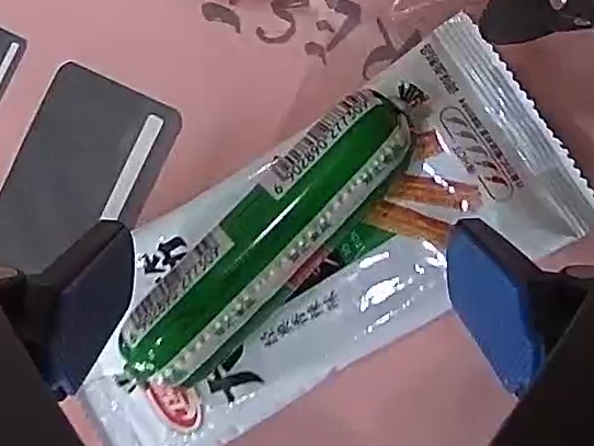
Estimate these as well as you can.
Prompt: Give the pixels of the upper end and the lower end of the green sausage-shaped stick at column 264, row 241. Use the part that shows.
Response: column 393, row 104 and column 132, row 374

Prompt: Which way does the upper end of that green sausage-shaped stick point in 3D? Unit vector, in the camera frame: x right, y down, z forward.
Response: x=0.69, y=-0.73, z=-0.01

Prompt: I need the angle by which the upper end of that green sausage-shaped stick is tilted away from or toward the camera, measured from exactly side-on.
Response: Toward by 3°

